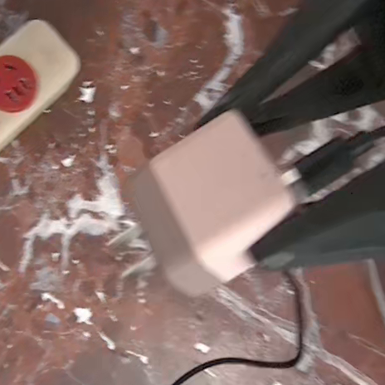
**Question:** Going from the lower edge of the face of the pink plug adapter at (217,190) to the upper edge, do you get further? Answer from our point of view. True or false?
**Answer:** True

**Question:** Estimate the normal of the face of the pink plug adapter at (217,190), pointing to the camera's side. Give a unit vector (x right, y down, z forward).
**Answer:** x=-0.28, y=-0.39, z=-0.88

